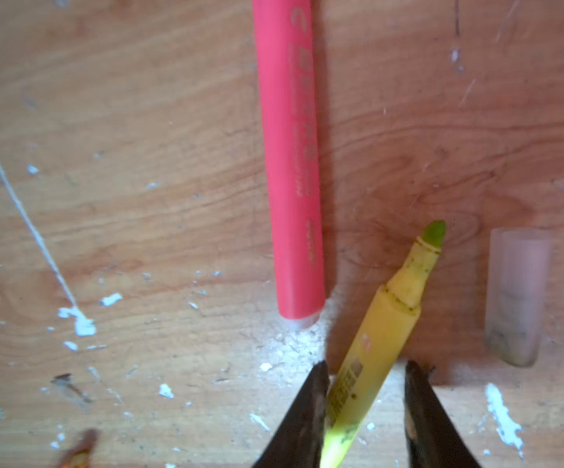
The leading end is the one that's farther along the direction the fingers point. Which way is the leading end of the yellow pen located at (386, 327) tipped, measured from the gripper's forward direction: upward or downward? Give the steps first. Ends: upper (440, 219); lower (318, 465)
Axis, lower to upper (right, down, forward): (0.38, -0.89, -0.27)
Fingers: (0.26, -0.47, 0.84)
Result: up
